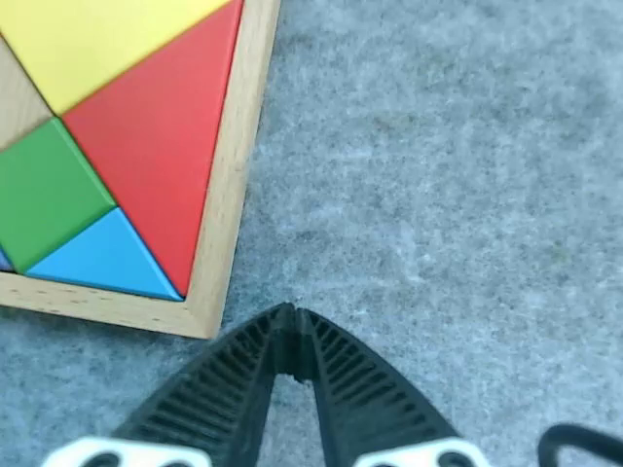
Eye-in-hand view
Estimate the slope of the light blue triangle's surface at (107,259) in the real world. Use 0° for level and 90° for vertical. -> 1 deg
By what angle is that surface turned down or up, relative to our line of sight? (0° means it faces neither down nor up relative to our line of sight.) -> 4 deg up
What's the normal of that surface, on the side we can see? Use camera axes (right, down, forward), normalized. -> (-0.04, -0.12, -0.99)
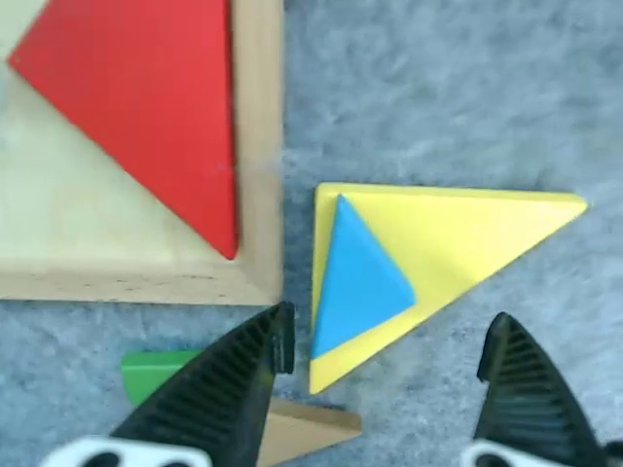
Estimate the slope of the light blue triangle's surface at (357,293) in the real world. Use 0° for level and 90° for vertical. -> 1 deg
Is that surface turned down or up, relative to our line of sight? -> down
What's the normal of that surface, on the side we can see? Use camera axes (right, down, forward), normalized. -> (-0.07, 0.41, -0.91)
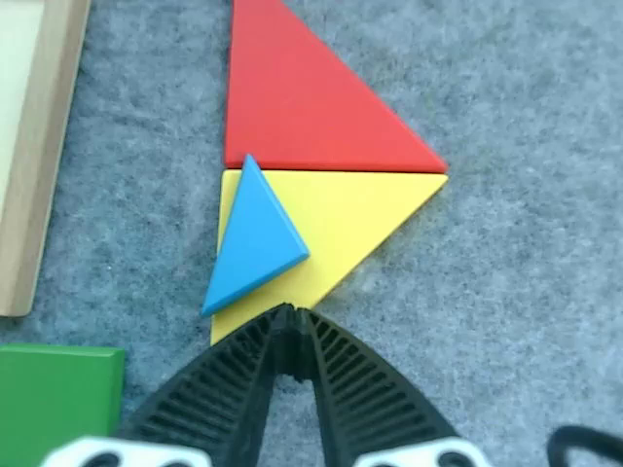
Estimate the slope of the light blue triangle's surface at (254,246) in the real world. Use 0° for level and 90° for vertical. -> 5 deg
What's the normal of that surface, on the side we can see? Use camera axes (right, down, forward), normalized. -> (-0.14, -0.18, -0.97)
